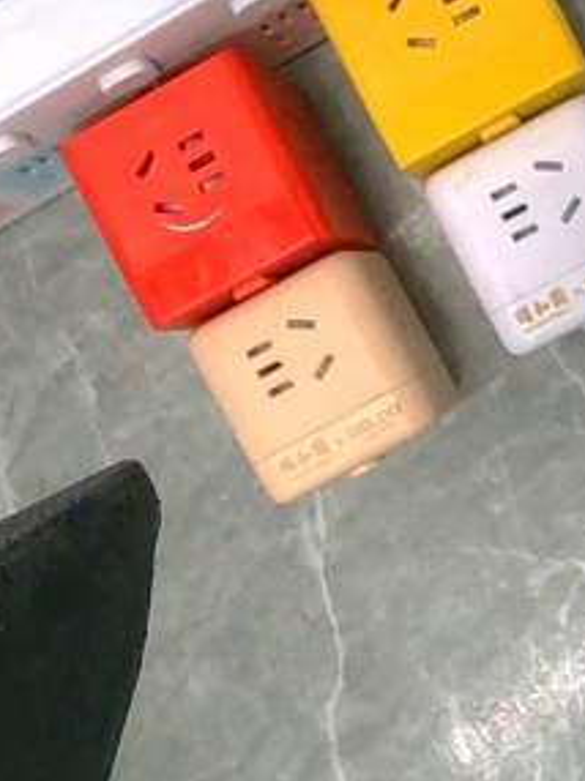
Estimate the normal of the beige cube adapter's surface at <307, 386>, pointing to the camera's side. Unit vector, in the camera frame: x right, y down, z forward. x=-0.24, y=0.10, z=-0.97
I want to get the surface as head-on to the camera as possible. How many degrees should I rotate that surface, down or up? turn it 6° up
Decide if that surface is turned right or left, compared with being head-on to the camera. left
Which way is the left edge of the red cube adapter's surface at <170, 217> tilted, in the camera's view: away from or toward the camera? away from the camera
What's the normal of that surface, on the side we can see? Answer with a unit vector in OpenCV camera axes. x=-0.28, y=0.08, z=-0.96
